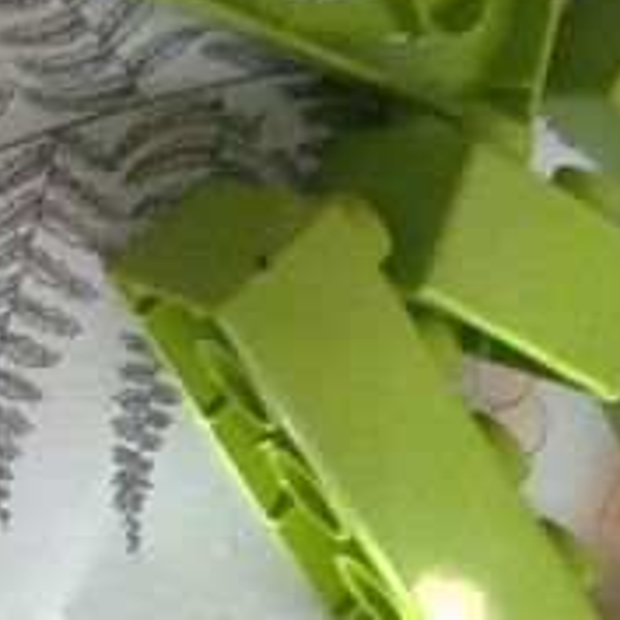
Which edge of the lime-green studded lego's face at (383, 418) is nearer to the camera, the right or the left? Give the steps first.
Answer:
Normal (right, down, forward): x=0.55, y=0.08, z=-0.83
Result: left
